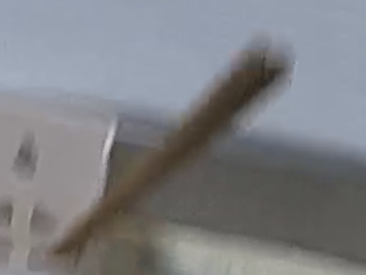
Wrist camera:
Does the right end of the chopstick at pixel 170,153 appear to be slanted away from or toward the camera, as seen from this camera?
Toward
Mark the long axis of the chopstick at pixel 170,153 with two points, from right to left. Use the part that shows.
281,50 and 56,256
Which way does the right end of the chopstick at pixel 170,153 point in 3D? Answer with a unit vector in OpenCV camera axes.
x=0.58, y=-0.52, z=-0.63
